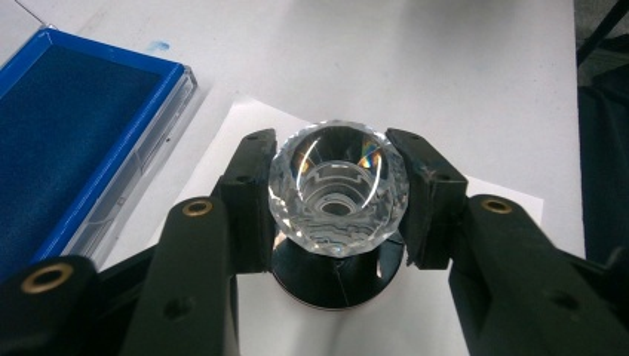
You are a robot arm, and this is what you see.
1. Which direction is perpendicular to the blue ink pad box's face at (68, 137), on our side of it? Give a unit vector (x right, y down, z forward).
(-0.01, -0.42, -0.91)
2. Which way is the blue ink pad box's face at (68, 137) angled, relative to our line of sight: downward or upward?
upward
